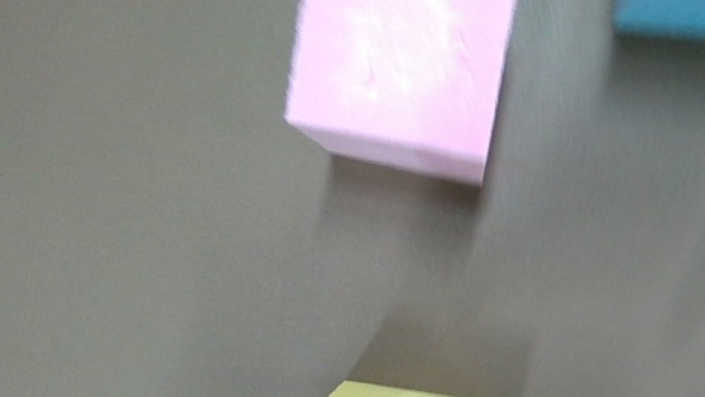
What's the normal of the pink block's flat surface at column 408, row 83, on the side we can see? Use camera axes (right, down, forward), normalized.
[-0.19, -0.10, -0.98]
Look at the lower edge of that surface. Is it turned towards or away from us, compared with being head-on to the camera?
towards
